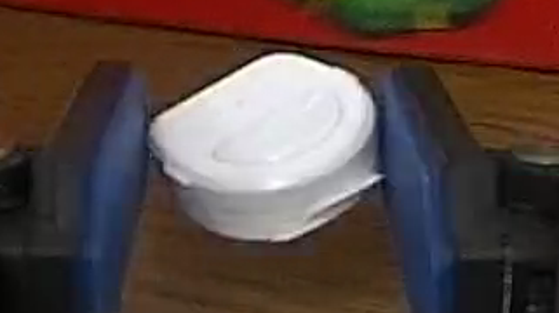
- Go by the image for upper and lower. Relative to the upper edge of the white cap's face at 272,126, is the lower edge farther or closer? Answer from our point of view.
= closer
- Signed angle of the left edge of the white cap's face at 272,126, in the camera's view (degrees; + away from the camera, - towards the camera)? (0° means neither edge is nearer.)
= 4
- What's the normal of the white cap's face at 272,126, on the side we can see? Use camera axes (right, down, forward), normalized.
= x=-0.04, y=-0.72, z=-0.70
